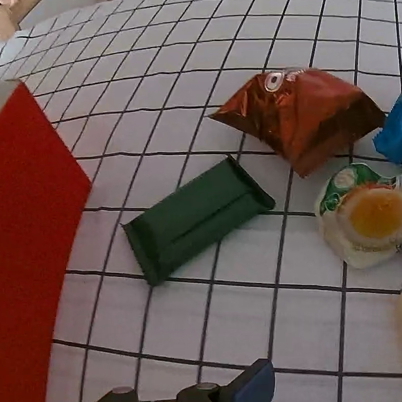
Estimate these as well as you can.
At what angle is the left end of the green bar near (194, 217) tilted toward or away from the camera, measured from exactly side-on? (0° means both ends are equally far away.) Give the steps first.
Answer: Ends: left (133, 263); right (258, 174)
Axis, right to left (right, down, forward): x=-0.83, y=0.55, z=-0.07
Result: toward the camera by 2°
